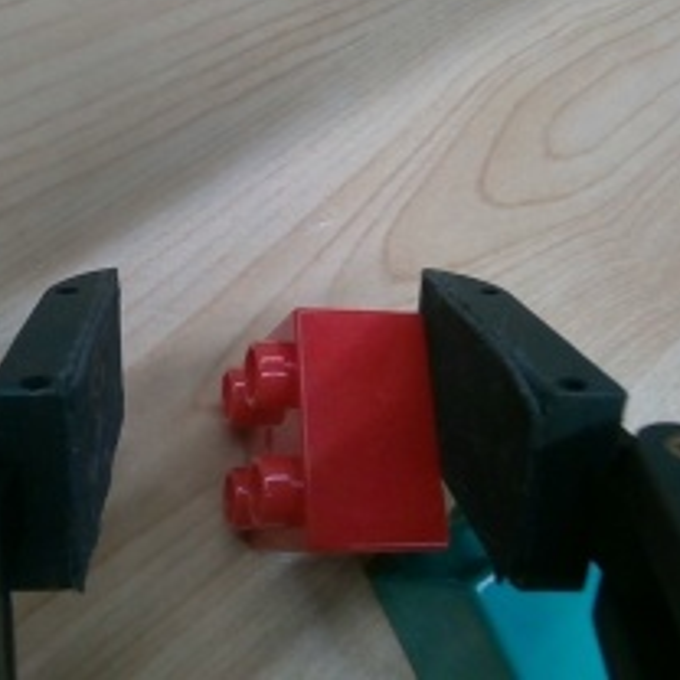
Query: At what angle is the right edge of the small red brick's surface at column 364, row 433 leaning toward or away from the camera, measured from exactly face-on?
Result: away from the camera by 20 deg
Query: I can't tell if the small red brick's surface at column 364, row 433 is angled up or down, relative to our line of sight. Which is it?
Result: up
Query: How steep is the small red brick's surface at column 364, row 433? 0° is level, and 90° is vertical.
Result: 6 deg
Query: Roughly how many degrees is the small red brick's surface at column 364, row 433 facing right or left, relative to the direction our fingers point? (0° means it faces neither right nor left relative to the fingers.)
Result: right by 9 deg
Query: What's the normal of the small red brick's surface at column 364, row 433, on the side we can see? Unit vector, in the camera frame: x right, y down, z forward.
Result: [0.30, -0.34, -0.89]
